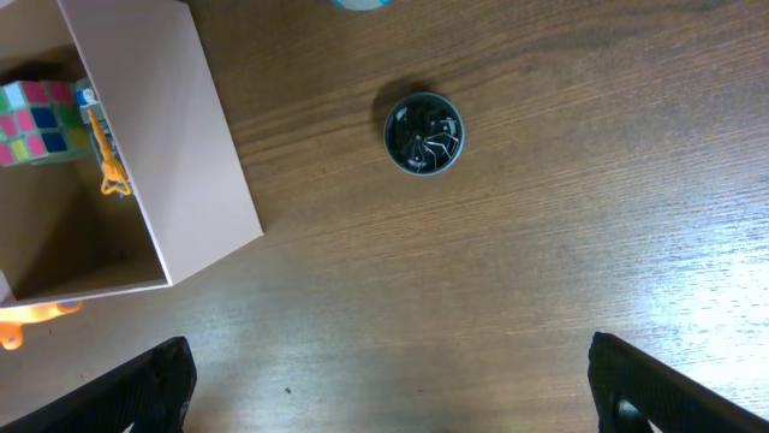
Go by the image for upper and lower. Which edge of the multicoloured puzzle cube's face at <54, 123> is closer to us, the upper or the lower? lower
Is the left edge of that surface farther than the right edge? no
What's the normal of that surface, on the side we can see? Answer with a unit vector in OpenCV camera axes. [0.93, -0.10, -0.36]
